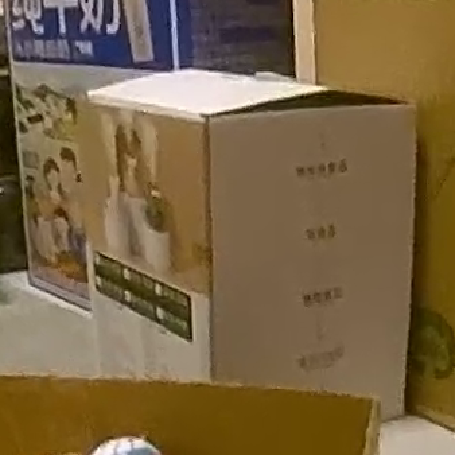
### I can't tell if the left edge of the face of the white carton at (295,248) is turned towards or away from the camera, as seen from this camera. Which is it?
towards

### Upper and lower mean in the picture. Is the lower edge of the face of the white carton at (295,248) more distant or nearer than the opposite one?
more distant

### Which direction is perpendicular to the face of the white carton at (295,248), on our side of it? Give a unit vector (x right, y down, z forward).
(0.55, 0.18, -0.81)

